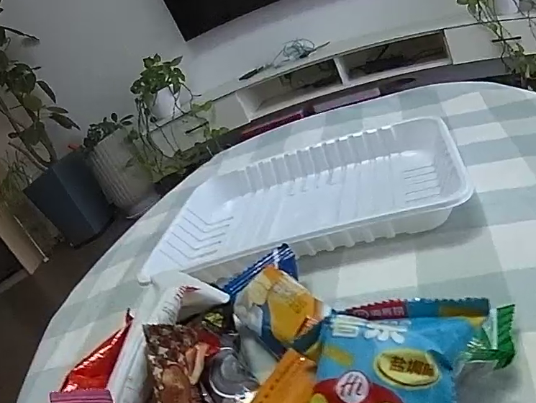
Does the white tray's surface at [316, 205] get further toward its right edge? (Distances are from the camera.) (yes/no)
No
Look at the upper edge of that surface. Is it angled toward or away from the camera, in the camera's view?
Away
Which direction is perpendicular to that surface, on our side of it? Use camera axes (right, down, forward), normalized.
[-0.41, -0.83, -0.37]
